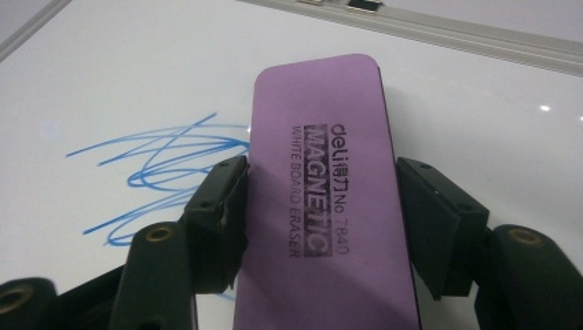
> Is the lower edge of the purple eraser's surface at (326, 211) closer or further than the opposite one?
closer
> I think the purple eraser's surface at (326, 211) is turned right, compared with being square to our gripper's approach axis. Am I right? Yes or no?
no
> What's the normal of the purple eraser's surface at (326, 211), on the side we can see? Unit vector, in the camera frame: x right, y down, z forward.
[-0.16, -0.37, -0.91]
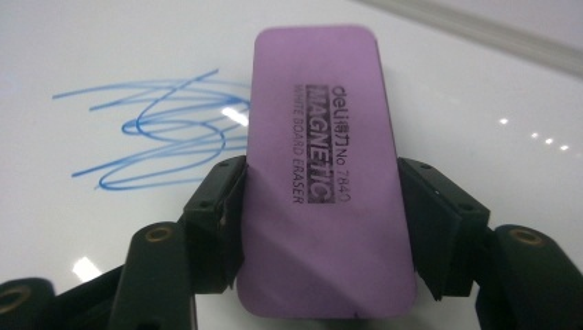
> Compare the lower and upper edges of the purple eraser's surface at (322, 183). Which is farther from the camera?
upper
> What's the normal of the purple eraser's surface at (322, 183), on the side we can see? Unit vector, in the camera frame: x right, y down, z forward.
[-0.05, -0.33, -0.94]
